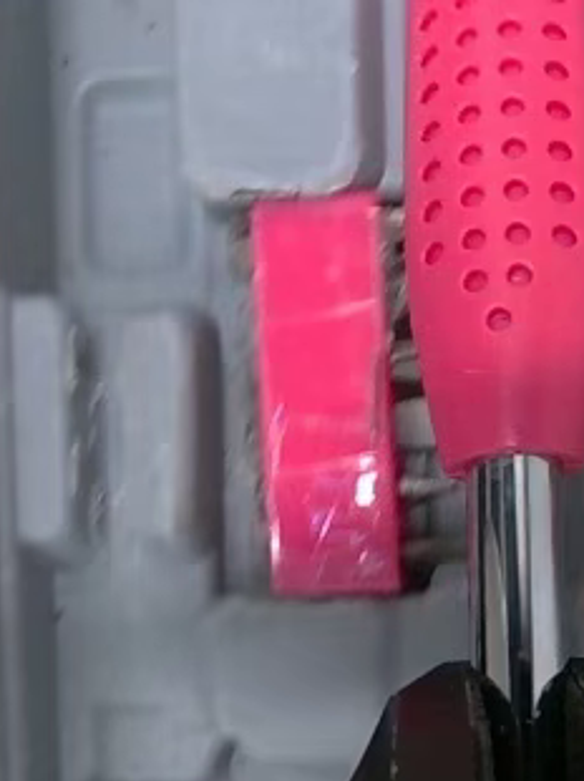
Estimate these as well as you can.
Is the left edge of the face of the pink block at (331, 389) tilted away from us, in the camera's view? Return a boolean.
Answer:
True
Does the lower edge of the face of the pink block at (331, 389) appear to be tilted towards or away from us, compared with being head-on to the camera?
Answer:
Towards
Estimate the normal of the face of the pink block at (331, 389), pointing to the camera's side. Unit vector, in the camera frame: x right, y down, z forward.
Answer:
[-0.22, -0.15, -0.96]
